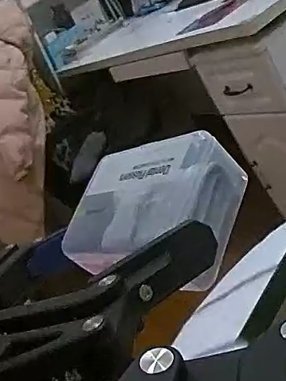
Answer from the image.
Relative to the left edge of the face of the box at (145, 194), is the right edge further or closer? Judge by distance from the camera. Closer
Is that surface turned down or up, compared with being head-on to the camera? Up
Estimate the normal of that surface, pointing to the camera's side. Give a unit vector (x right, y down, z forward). x=-0.72, y=-0.47, z=-0.51
